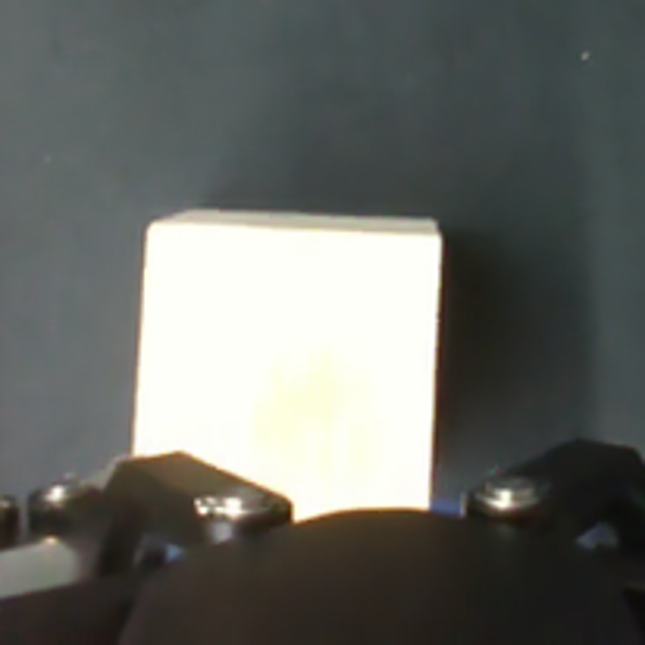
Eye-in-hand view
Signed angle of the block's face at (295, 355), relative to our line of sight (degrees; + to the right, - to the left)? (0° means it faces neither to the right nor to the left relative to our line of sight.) -4
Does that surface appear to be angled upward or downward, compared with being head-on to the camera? down
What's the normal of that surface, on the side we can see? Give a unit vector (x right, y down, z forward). x=-0.05, y=0.13, z=-0.99
